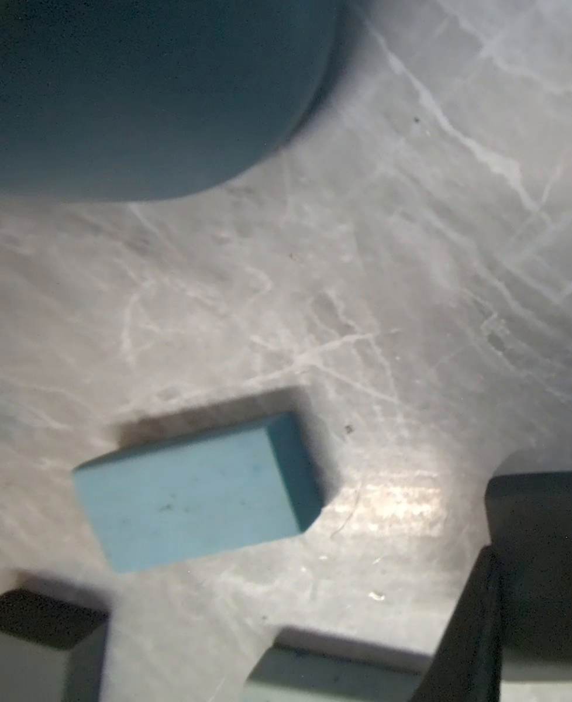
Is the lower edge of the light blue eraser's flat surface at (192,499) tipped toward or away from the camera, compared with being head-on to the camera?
Away from the camera.
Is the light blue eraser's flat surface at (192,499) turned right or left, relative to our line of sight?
Left.
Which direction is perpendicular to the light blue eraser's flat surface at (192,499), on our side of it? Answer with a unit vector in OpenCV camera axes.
x=-0.54, y=0.20, z=-0.82
